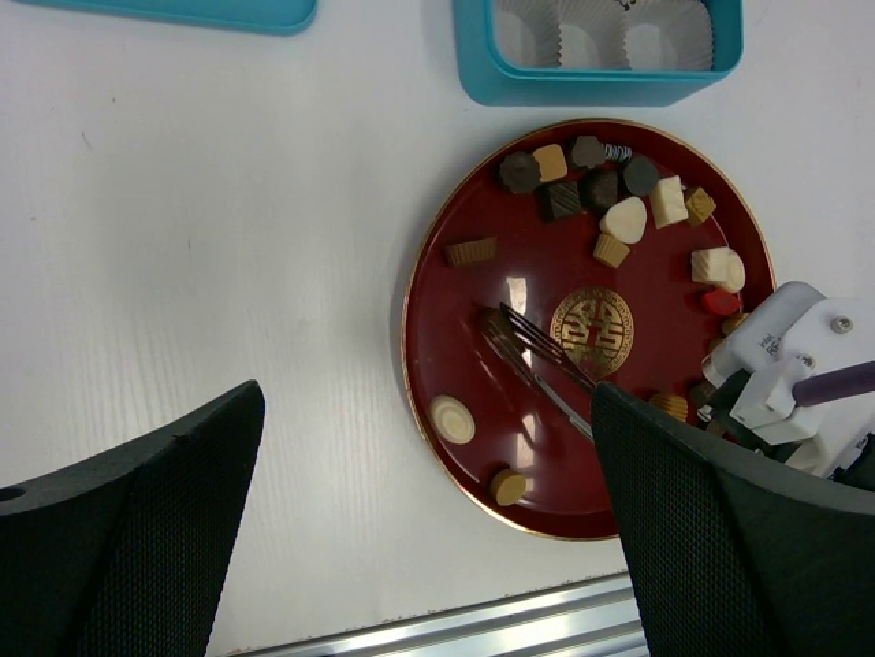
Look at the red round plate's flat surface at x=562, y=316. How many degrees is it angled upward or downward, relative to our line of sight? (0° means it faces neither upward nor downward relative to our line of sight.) down by 3 degrees
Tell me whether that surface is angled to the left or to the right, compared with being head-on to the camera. right
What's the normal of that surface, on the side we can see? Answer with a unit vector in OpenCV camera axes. [0.26, 0.07, -0.96]
